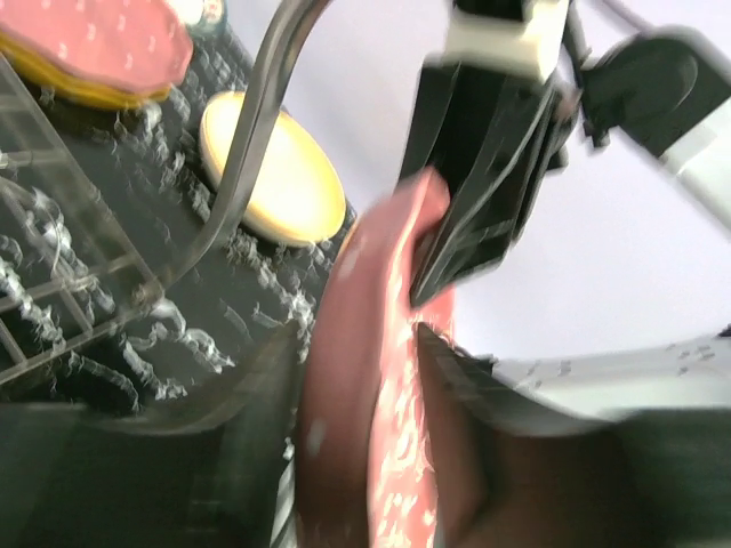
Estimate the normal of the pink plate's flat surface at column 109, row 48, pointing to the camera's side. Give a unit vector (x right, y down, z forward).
x=0.73, y=-0.36, z=-0.59

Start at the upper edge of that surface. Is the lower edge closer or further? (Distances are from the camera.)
closer

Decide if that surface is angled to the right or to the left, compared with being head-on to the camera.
to the right

